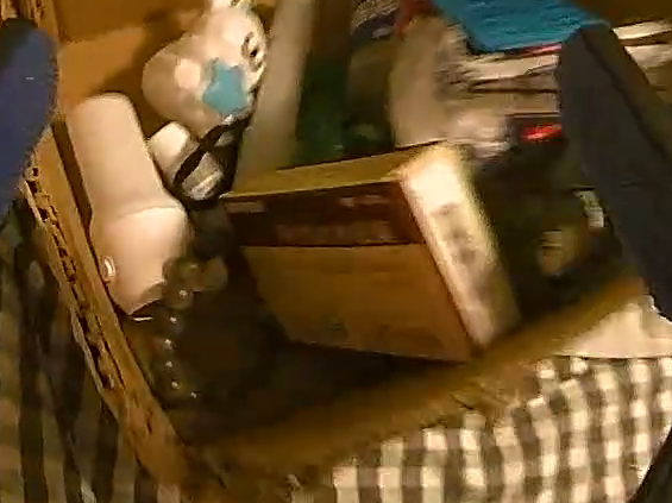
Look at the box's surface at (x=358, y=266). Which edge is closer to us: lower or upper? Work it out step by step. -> Normal (right, down, forward): (-0.68, 0.48, -0.56)
Result: upper
